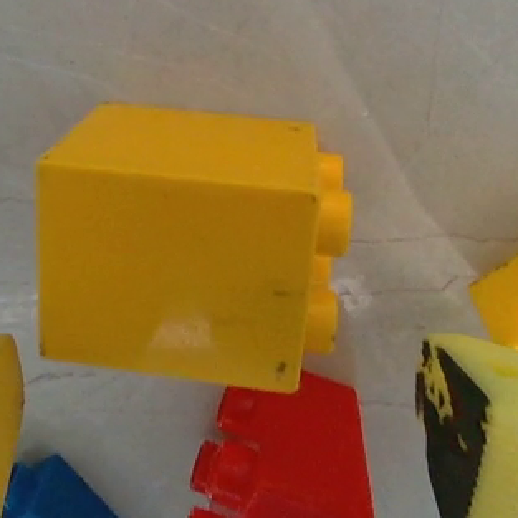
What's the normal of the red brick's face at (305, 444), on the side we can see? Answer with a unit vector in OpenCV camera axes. (0.22, -0.83, -0.52)
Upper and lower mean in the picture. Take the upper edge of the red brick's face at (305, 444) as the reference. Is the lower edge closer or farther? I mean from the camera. Closer.
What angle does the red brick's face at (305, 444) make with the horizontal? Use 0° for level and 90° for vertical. 87 deg.
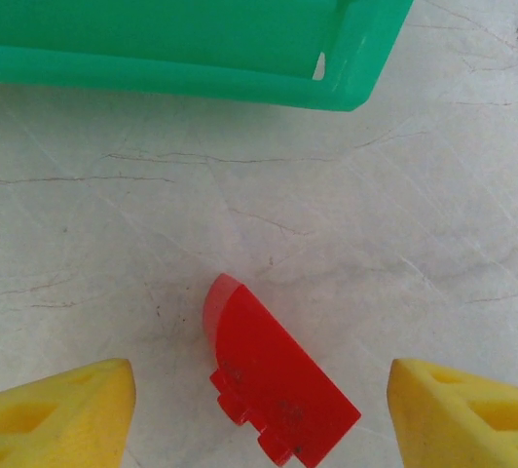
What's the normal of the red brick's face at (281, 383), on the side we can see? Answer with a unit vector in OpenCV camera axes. (0.22, 0.02, -0.98)
